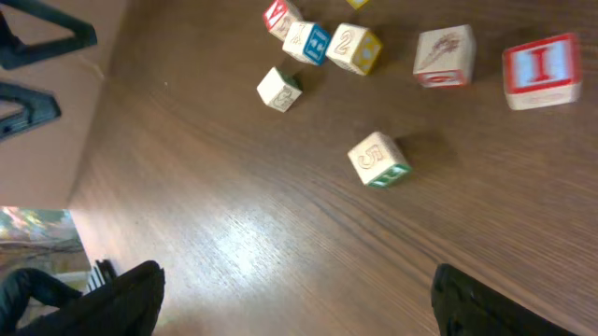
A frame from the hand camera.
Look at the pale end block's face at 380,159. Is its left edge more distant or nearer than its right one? More distant
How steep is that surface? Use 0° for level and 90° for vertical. 2°
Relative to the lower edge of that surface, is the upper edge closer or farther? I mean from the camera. Farther
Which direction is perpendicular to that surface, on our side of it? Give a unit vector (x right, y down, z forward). (-0.63, -0.12, -0.76)
